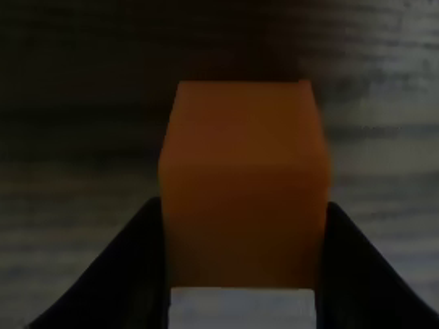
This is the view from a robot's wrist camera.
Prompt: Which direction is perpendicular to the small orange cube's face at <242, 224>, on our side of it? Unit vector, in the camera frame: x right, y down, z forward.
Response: x=-0.03, y=0.53, z=-0.85

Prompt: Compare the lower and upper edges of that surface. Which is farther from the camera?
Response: Lower.

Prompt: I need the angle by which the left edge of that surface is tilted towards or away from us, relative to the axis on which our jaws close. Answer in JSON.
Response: {"direction": "towards", "degrees": 4}

